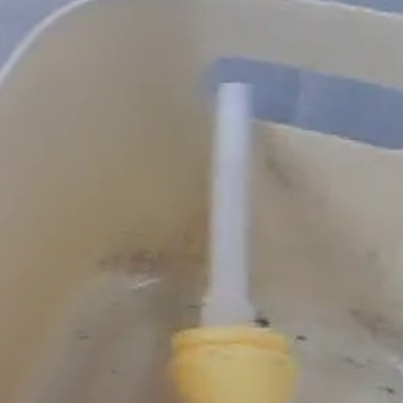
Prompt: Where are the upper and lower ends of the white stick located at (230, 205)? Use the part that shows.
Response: (235, 83) and (226, 326)

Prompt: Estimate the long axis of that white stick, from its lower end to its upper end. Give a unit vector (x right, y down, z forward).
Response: (0.04, -0.89, 0.45)

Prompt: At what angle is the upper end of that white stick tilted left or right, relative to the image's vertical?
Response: right by 2 deg

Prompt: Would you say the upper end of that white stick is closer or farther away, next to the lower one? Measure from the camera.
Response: farther away

